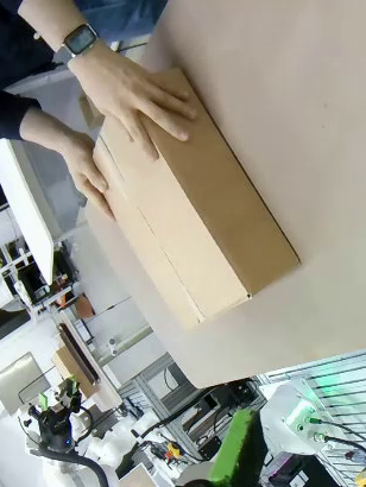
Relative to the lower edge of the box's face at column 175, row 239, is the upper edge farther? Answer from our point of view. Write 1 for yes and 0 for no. 0
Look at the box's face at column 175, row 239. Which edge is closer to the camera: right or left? right
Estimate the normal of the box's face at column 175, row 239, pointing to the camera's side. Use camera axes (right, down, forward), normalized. x=-0.77, y=0.42, z=-0.47
